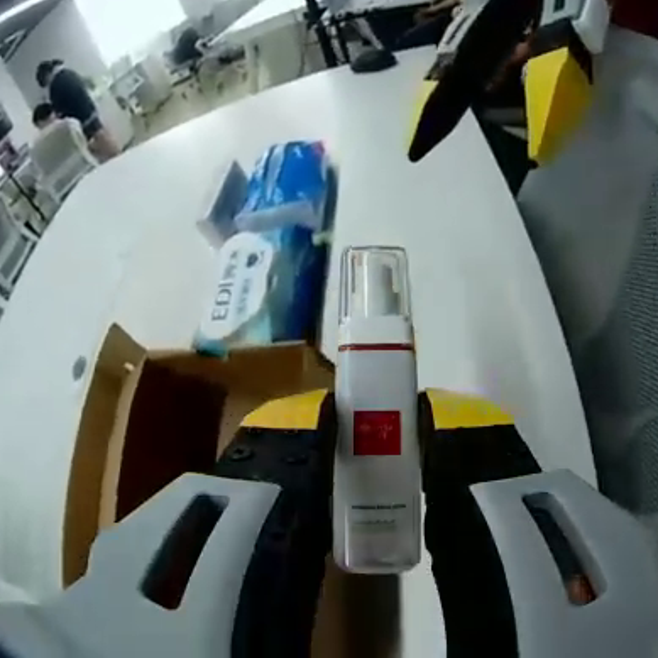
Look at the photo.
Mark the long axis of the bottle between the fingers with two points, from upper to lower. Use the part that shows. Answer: (373, 247) and (380, 573)
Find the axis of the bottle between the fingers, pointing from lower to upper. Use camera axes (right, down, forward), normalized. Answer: [0.04, -0.92, 0.38]
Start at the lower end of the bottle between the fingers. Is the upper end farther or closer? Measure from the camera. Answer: Farther
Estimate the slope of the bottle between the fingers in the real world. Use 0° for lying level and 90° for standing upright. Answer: 5 degrees
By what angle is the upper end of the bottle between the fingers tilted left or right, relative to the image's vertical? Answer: 1 degree left
